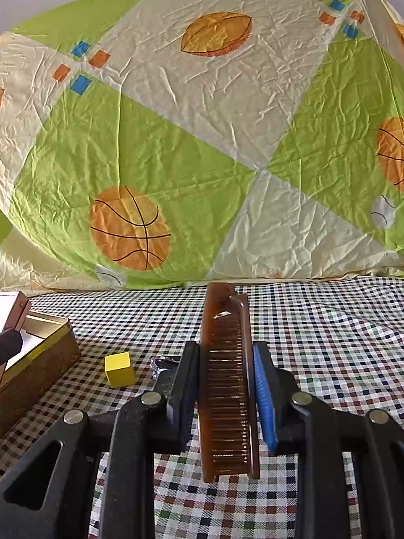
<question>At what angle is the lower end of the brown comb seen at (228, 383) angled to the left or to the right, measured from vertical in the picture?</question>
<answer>1 degree to the right</answer>
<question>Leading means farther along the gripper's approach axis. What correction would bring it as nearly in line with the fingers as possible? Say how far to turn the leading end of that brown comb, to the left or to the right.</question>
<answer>Turn it 1 degree to the right</answer>
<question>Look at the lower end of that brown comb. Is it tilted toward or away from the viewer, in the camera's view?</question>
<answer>Toward the viewer</answer>
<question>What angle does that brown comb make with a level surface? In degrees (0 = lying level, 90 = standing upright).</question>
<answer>31 degrees</answer>
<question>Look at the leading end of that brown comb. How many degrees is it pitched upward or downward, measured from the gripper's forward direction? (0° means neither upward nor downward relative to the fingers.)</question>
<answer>37 degrees upward</answer>
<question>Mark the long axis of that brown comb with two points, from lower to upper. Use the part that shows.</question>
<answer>(230, 482) and (225, 282)</answer>
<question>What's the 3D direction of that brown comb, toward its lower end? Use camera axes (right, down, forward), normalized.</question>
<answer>(-0.04, 0.75, -0.66)</answer>
